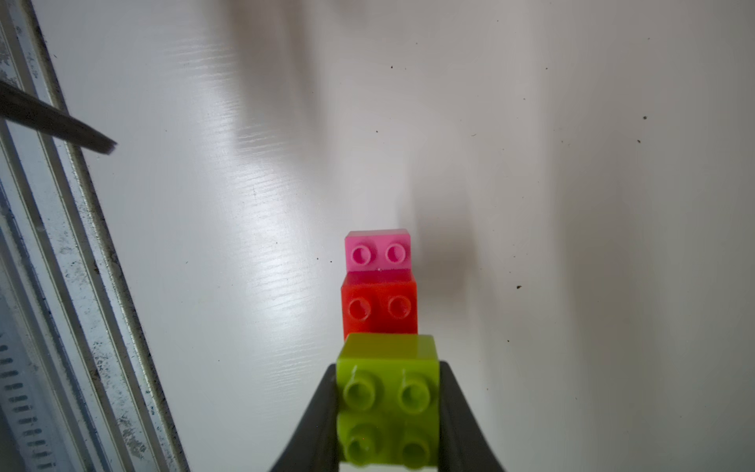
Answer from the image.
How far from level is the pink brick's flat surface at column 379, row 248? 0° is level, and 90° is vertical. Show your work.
Normal (right, down, forward): (-0.03, 0.09, -1.00)
Up: (0.02, 0.16, -0.99)
Result: 5 degrees
